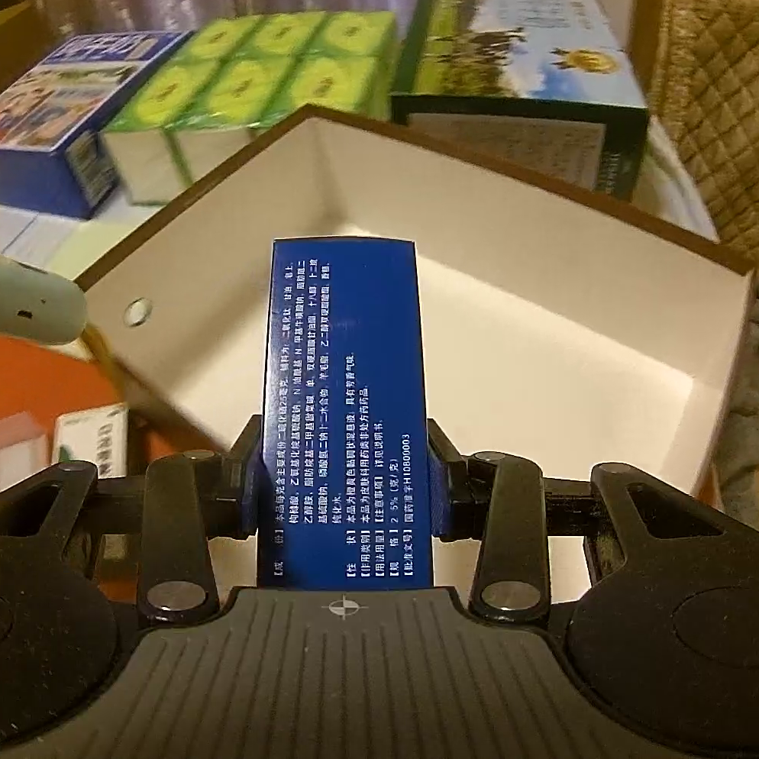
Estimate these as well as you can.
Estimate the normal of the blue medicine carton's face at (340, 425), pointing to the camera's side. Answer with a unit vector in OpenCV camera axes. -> x=0.06, y=-0.36, z=-0.93
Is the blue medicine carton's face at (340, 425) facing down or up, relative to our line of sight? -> Up
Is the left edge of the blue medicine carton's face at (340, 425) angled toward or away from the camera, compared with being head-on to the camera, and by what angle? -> 0°
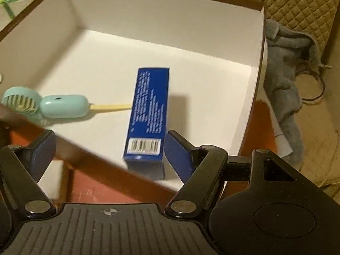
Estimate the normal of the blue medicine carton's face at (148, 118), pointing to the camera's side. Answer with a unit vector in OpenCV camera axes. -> x=-0.03, y=-0.49, z=-0.87
